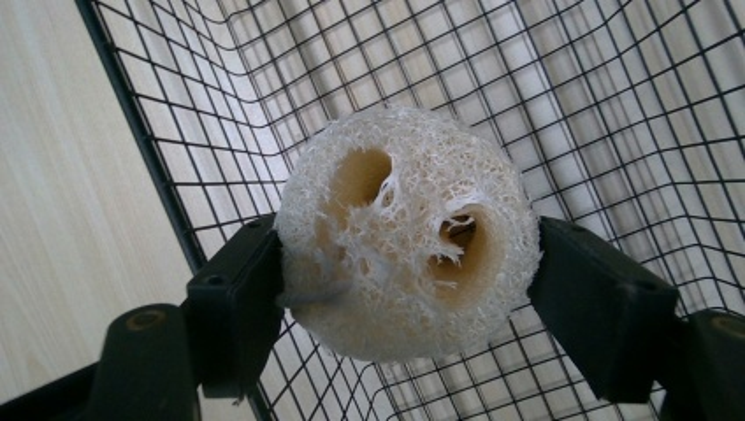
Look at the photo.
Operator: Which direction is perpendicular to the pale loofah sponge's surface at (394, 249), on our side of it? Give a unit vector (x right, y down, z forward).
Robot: [-0.03, -0.09, -1.00]
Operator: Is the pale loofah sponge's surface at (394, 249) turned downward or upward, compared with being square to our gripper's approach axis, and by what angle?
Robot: up by 22°
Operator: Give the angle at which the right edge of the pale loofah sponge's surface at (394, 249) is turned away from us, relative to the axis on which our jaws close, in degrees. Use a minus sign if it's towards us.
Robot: -2
